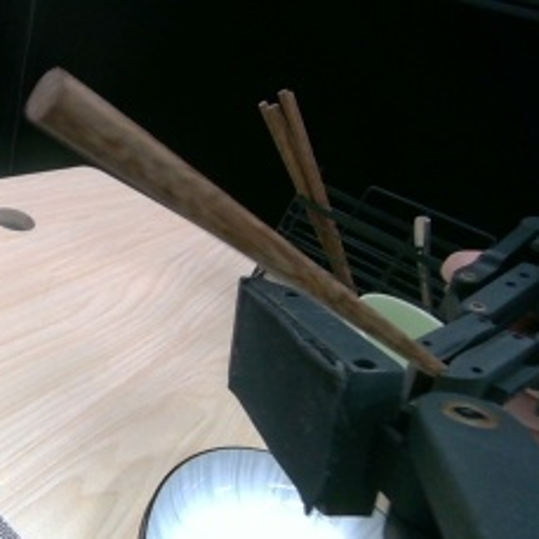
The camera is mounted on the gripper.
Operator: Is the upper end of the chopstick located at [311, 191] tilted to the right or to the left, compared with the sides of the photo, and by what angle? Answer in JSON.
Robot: {"direction": "left", "degrees": 21}
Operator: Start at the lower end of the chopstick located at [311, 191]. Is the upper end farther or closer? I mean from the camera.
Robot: Closer.
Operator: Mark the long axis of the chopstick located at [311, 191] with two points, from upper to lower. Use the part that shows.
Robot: [274, 93] and [349, 289]
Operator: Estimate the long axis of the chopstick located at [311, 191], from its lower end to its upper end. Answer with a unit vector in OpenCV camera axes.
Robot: (-0.33, -0.77, -0.55)
